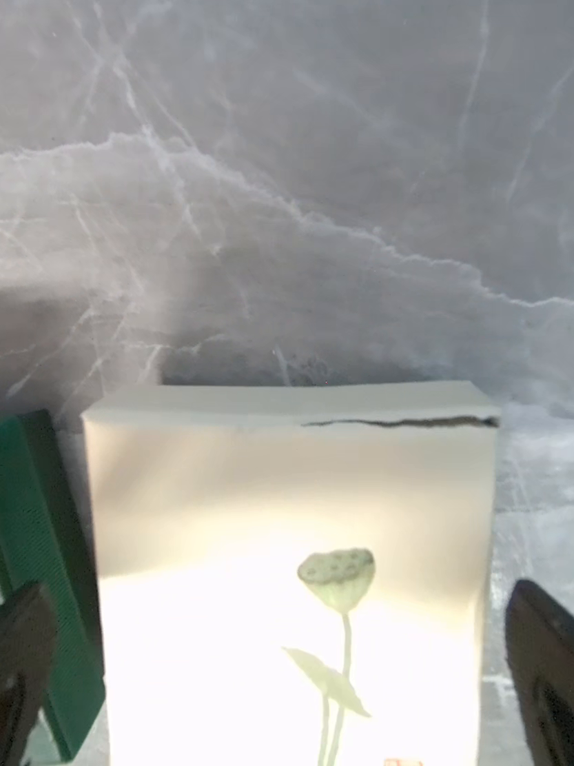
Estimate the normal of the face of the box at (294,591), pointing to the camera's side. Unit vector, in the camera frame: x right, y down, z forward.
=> [-0.11, 0.24, -0.96]
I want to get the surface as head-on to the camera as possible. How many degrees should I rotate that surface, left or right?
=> turn it 7° right
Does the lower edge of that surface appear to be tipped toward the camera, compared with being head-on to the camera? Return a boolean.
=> false
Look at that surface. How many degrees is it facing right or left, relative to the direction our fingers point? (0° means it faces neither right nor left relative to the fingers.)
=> 7° left
